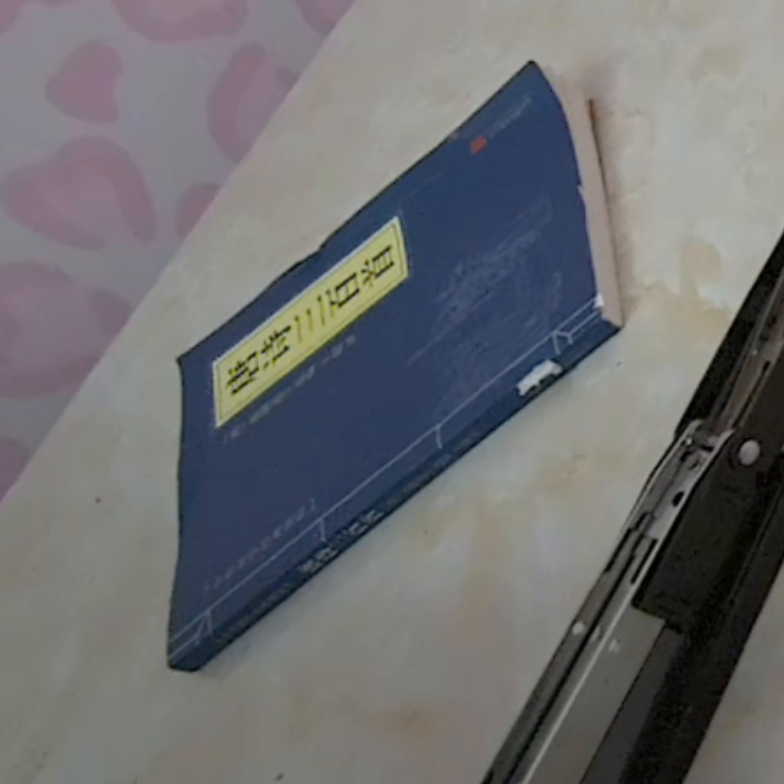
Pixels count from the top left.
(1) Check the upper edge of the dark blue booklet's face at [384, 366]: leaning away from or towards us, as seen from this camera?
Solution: away
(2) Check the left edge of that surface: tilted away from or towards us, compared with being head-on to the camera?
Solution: away
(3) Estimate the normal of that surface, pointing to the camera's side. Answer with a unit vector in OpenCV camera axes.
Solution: x=-0.78, y=-0.38, z=-0.50
